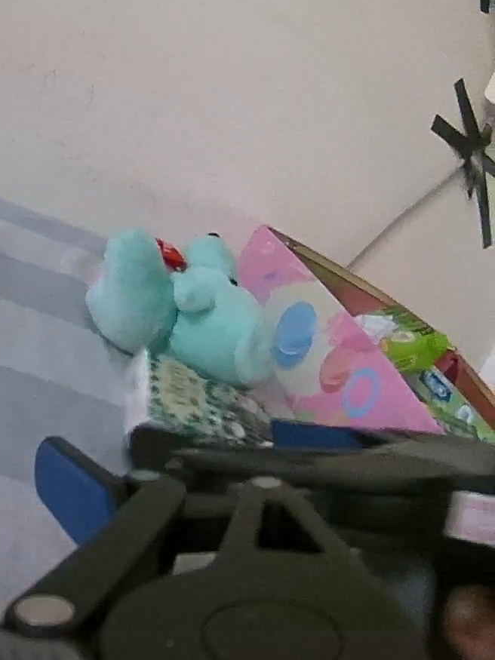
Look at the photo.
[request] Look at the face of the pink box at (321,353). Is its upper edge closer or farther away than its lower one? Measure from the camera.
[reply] farther away
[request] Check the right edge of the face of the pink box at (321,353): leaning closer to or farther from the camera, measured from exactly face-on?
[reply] closer to the camera
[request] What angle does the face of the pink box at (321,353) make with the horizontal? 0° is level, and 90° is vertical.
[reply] 86°
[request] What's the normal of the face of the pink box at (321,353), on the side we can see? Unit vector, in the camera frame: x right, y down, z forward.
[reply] [-0.82, -0.30, -0.50]
